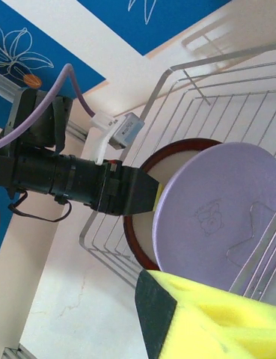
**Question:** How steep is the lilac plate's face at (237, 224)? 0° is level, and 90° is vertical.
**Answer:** 71°

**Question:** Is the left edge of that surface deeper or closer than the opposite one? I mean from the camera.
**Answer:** Closer

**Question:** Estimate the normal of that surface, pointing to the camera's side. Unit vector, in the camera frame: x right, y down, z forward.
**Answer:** x=0.36, y=0.02, z=-0.93

